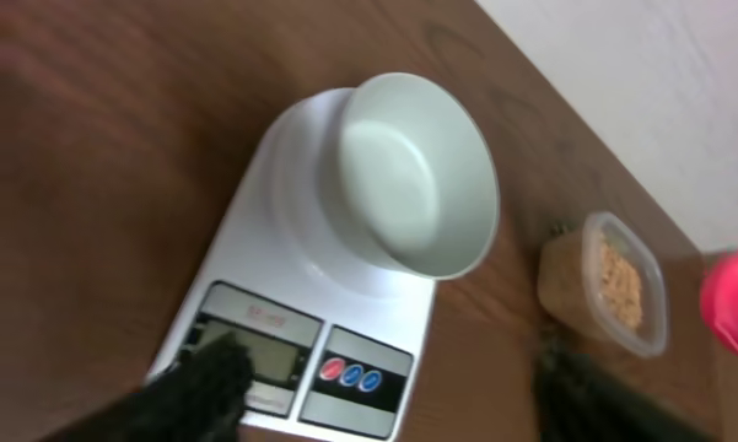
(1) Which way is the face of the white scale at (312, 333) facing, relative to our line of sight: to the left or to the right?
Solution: right
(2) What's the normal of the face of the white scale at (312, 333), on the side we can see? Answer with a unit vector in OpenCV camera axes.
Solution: (0.54, -0.09, -0.84)
